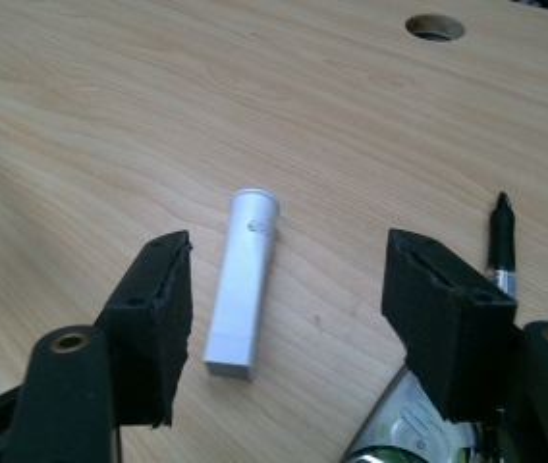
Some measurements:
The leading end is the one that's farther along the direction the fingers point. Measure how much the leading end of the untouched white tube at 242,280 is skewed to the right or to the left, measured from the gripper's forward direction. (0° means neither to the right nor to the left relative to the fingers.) 10 deg right
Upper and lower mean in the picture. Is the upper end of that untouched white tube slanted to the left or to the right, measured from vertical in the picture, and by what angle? 10 deg right
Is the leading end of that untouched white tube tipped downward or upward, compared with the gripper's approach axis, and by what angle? 37 deg up
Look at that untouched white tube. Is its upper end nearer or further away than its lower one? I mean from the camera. Further away
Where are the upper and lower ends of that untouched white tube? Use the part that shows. 257,189 and 226,376
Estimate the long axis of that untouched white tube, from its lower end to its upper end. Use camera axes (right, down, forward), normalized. x=0.11, y=-0.81, z=0.57
